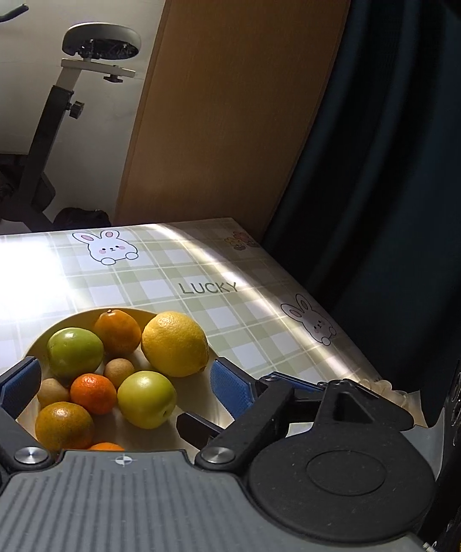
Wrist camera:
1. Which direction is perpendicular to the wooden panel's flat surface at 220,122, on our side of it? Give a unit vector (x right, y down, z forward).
[0.14, 0.62, -0.77]
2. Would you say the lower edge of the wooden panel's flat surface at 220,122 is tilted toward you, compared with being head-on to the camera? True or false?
False
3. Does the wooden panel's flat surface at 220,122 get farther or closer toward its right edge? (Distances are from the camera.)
Farther
